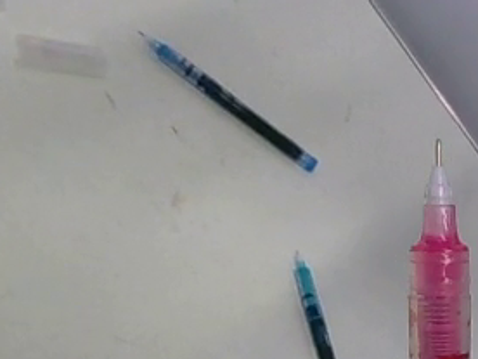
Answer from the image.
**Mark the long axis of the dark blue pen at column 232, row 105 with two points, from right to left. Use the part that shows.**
column 314, row 167 and column 139, row 33

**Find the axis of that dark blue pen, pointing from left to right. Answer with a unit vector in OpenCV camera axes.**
[0.82, 0.56, 0.10]

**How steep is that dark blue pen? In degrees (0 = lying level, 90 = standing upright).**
0 deg

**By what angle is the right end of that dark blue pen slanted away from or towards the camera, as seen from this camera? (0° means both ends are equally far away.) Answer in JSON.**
{"direction": "away", "degrees": 3}

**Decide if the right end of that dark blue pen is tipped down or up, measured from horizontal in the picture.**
down

